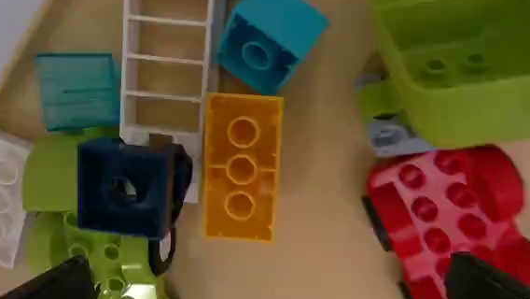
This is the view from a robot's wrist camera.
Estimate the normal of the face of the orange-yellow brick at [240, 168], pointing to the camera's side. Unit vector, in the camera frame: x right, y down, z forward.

(-0.11, 0.19, -0.98)

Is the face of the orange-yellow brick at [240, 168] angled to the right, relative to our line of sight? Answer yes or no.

no

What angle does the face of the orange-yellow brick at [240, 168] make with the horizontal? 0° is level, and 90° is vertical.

2°

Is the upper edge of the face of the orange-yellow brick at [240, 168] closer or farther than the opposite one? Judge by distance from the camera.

closer

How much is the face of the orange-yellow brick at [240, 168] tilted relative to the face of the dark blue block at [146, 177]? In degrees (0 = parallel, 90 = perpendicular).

2°

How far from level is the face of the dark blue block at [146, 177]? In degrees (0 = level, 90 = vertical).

3°

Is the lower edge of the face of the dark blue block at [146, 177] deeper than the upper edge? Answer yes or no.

yes

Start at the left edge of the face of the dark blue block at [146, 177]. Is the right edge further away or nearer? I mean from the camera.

nearer

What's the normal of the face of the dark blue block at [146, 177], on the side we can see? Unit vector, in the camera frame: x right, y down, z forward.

(-0.13, 0.22, -0.97)

